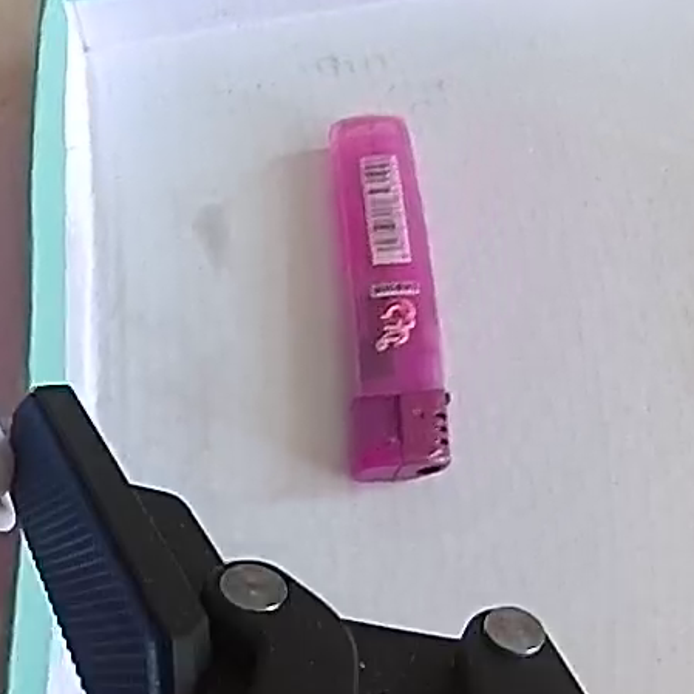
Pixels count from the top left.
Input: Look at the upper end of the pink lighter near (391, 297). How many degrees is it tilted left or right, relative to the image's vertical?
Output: left by 6°
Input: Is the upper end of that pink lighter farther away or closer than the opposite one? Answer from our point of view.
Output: farther away
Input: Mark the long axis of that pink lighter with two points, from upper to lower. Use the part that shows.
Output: (365, 115) and (401, 480)
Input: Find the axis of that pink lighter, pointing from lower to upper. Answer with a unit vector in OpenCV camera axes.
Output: (-0.08, -0.91, 0.41)
